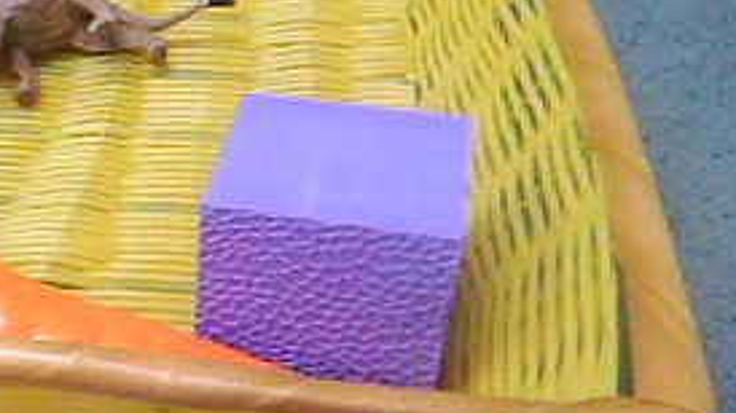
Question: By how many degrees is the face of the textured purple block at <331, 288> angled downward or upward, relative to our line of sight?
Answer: downward by 34 degrees

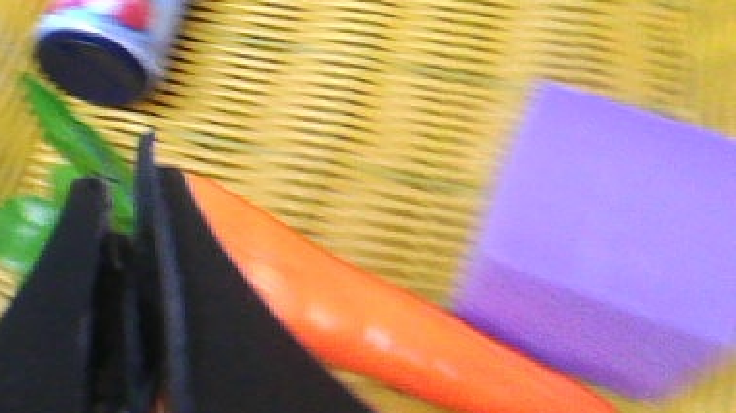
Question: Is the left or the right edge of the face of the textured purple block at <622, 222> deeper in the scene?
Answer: the right edge

